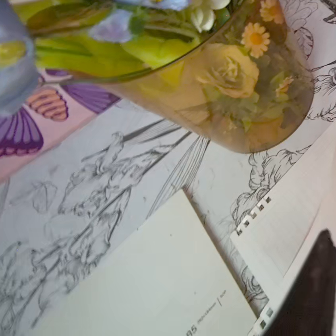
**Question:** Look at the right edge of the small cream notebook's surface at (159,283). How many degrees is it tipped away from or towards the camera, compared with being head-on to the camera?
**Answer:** Towards the camera by 42 degrees.

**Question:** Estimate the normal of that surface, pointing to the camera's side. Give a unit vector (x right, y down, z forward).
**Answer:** (-0.65, -0.33, -0.68)

